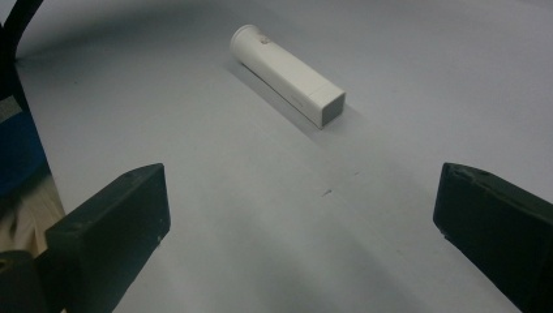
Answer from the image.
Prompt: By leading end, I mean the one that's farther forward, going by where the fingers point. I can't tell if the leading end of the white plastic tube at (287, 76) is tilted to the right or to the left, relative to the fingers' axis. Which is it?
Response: Left

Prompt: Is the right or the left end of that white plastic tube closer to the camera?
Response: Right

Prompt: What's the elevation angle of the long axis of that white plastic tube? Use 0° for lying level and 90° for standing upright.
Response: 4 degrees

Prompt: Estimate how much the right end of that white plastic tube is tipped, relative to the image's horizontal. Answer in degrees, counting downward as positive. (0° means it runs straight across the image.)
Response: 39

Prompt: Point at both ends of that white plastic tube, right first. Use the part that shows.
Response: (337, 116) and (234, 34)

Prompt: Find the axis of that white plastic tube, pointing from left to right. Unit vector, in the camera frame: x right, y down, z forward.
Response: (0.63, 0.64, -0.44)

